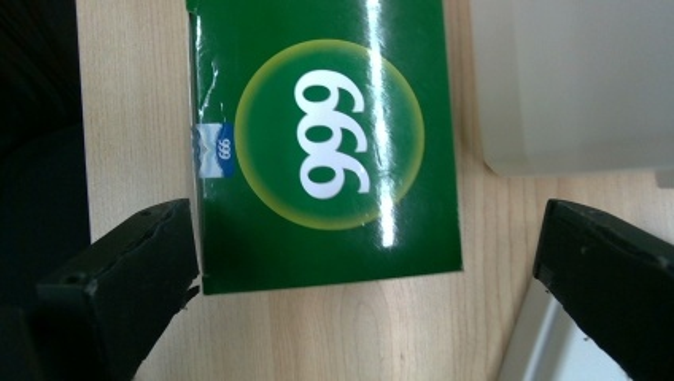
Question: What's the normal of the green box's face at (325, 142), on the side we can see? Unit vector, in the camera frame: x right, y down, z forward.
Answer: x=0.10, y=-0.02, z=-0.99

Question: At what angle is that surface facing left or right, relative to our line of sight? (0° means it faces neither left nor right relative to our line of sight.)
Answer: 4° right

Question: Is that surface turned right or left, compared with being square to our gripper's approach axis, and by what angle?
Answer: 6° right

